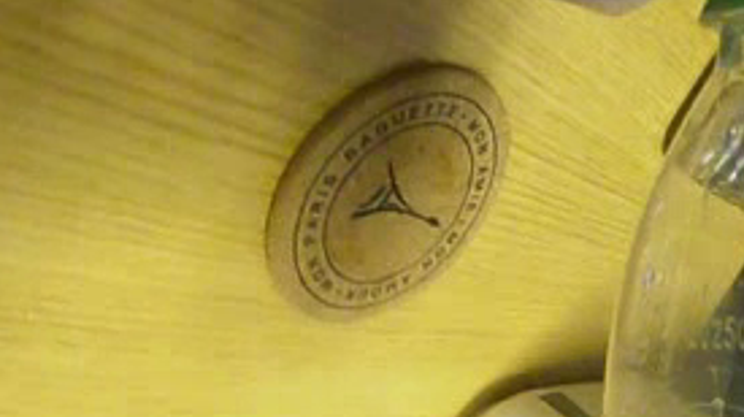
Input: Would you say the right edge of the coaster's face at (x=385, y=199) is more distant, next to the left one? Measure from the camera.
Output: yes
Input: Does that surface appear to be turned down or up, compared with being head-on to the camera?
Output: down
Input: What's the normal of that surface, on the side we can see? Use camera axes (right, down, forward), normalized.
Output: [0.65, 0.39, -0.65]
